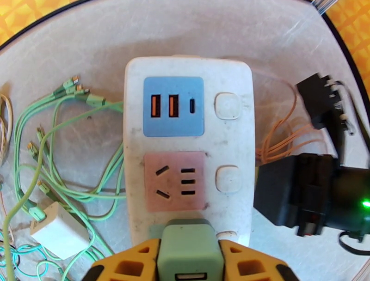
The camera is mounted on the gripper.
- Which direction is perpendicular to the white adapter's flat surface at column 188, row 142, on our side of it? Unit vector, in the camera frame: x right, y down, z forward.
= (0.13, -0.02, -0.99)
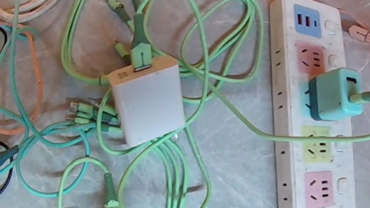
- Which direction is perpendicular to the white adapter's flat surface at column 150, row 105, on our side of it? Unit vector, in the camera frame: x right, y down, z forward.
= (0.43, 0.31, -0.85)
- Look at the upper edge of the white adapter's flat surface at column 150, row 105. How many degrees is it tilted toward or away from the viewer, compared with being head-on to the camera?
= toward the viewer by 19 degrees
